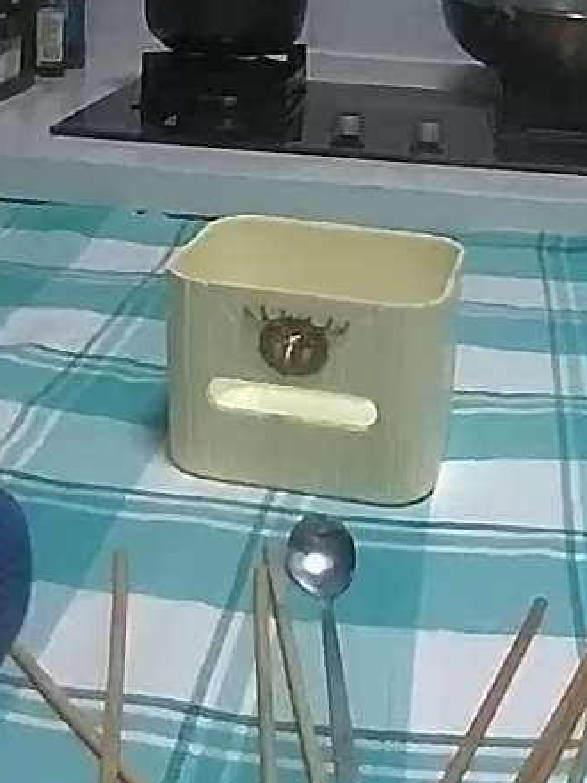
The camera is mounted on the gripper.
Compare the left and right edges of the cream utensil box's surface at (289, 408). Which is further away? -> The left edge.
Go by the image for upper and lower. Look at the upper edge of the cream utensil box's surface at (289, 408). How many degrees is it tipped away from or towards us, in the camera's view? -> 26 degrees towards us.
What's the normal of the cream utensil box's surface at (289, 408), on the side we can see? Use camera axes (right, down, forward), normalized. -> x=-0.24, y=0.41, z=-0.88
